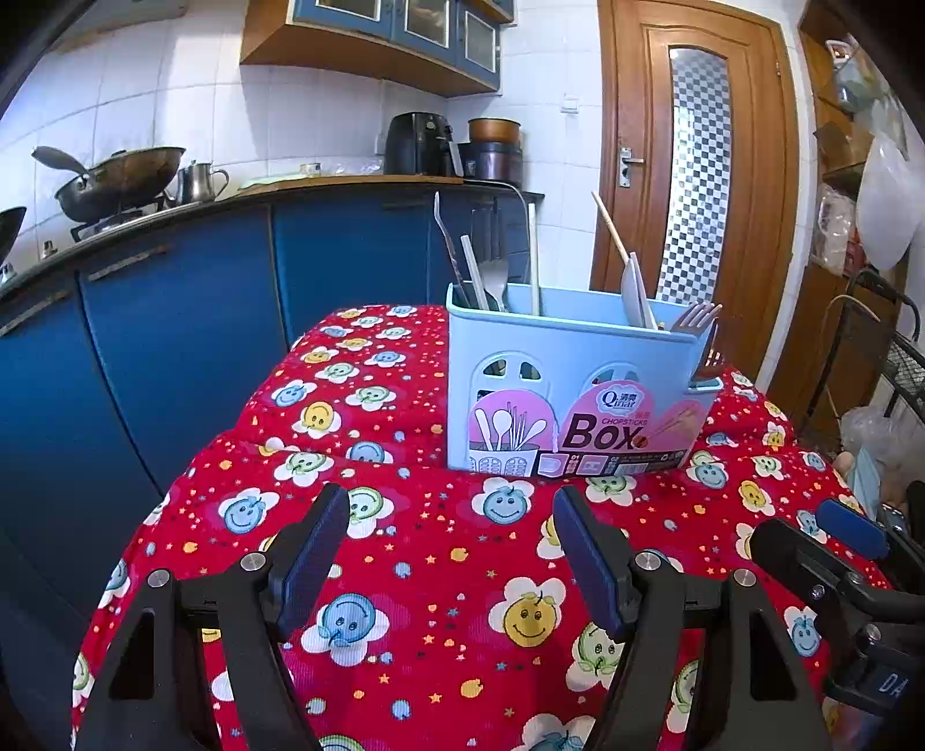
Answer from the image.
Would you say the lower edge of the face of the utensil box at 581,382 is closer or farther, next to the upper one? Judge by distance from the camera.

Farther

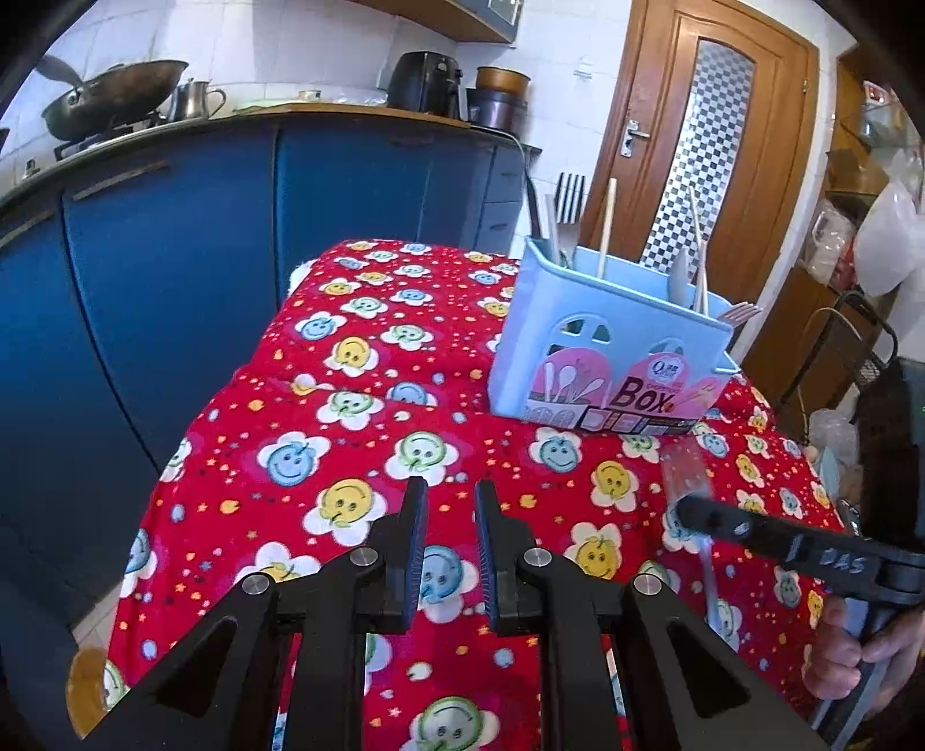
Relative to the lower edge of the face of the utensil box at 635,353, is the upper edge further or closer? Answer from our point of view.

Closer

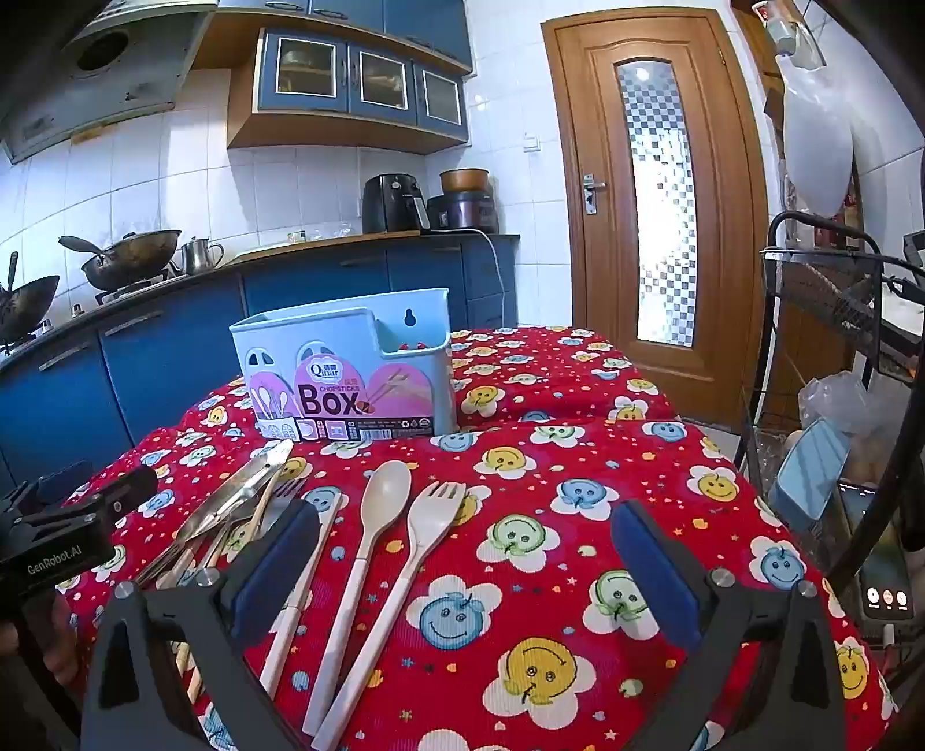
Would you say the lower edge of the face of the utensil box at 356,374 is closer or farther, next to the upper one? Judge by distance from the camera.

Farther

